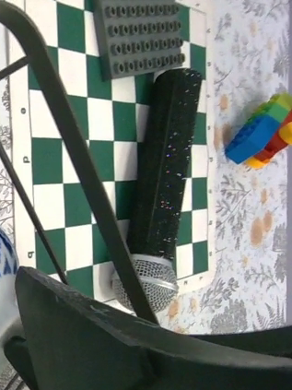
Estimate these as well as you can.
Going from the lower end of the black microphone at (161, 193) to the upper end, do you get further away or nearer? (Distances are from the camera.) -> further away
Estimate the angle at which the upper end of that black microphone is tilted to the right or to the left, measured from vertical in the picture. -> to the right by 8 degrees
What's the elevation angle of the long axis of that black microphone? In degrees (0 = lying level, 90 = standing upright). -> 4 degrees
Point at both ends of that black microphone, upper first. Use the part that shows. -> (178, 68) and (145, 309)
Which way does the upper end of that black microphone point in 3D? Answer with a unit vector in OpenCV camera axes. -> (0.10, -0.92, 0.37)
